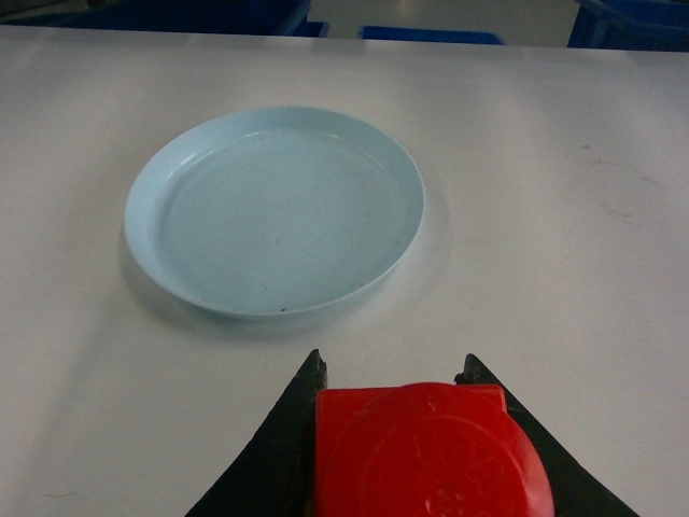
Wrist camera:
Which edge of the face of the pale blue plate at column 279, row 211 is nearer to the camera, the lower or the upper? the lower edge
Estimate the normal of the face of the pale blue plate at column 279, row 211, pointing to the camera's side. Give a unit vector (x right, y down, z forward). x=0.01, y=-0.61, z=-0.79
